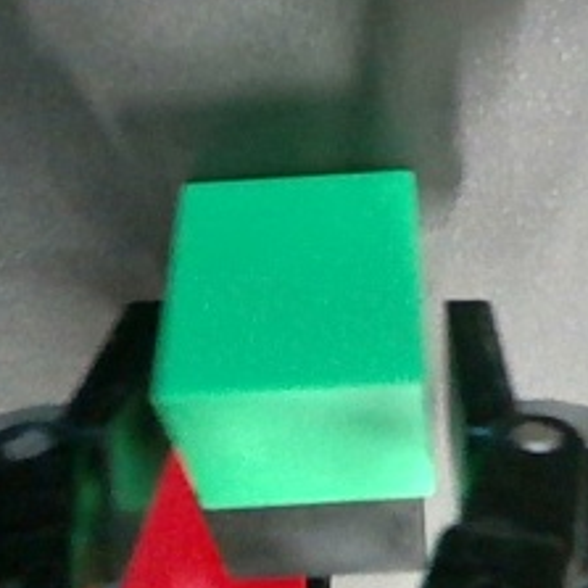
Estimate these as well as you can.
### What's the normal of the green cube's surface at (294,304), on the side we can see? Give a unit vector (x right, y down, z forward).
(-0.10, -0.60, -0.79)

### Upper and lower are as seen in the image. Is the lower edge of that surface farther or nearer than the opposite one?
Nearer

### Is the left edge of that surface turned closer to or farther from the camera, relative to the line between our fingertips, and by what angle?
2 deg farther from the camera

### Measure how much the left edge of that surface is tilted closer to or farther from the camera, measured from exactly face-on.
7 deg farther from the camera

